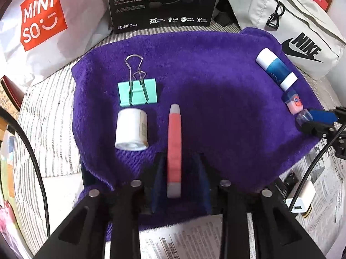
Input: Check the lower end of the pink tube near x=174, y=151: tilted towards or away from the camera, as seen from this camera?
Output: towards the camera
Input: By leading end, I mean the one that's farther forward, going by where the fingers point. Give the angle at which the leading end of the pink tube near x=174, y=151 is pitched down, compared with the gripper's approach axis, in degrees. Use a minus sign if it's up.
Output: -48
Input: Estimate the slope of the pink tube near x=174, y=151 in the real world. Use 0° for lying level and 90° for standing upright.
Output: 2°
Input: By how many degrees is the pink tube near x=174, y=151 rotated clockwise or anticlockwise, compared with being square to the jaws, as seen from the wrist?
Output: 0°
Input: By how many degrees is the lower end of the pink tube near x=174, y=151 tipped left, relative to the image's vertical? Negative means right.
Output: 0
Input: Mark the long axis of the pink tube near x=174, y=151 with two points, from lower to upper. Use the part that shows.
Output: x=174, y=198 and x=175, y=104
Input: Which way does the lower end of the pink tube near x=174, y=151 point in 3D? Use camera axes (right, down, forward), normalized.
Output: (-0.02, 0.92, -0.39)
